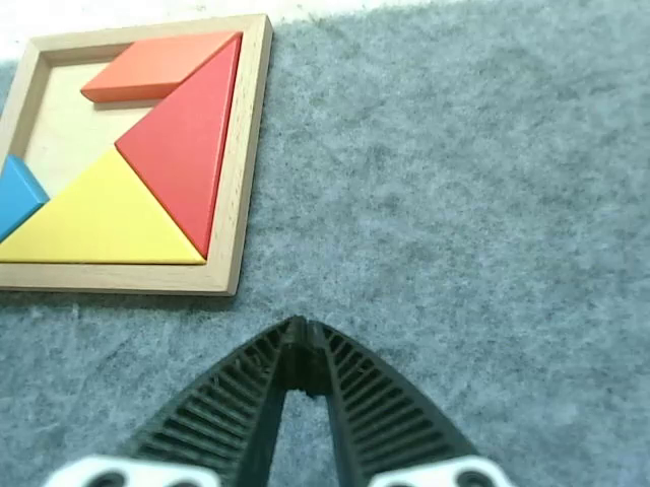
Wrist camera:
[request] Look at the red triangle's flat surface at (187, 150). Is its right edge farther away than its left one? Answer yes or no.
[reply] No
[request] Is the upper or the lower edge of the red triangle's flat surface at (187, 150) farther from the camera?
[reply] Upper
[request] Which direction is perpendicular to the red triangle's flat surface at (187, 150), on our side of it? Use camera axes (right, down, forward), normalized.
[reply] (-0.22, -0.30, -0.93)
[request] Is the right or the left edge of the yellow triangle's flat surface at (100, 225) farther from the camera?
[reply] Left
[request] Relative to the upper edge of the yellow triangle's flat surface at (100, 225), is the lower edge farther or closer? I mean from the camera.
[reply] Closer
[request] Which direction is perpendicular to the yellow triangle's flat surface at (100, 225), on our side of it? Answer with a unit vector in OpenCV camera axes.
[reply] (-0.22, -0.30, -0.93)
